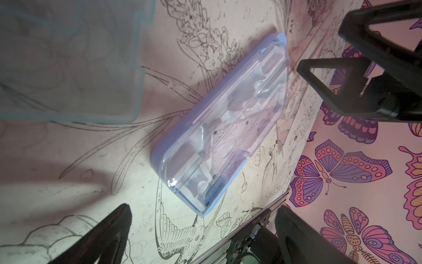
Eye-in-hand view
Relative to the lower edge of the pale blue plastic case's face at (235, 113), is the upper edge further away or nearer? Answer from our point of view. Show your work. Normal (right, down, forward): [0.62, 0.34, -0.71]
Result: Nearer.
